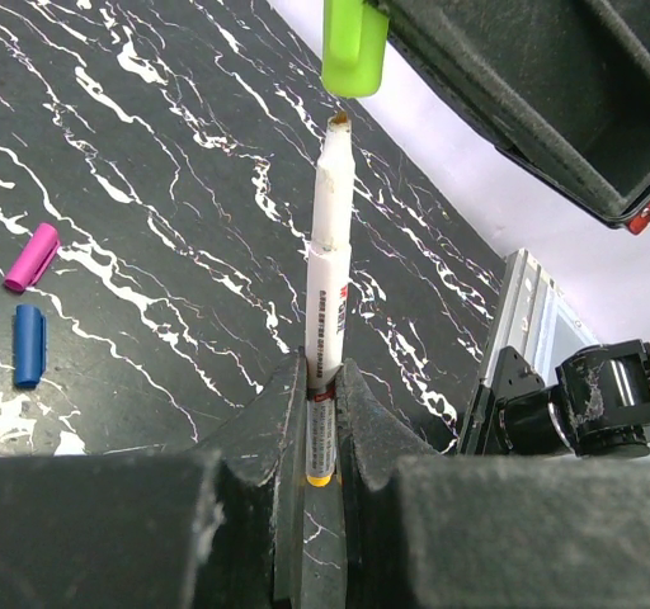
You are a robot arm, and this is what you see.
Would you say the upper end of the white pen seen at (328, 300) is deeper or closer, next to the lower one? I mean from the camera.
closer
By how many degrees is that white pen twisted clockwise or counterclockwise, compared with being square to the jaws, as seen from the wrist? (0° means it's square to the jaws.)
3° clockwise
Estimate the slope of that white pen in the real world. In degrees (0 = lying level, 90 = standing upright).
52°
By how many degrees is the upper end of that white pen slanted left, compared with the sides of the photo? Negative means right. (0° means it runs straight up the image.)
-4
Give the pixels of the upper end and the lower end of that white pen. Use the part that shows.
(341, 112) and (316, 486)
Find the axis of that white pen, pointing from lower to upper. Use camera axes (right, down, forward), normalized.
x=0.05, y=-0.78, z=-0.62
